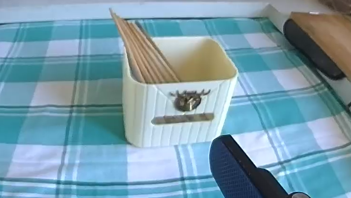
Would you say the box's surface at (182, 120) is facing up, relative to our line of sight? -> No
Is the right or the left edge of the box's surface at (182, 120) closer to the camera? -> Left
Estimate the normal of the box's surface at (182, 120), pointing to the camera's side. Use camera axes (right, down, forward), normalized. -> [0.21, 0.65, -0.73]
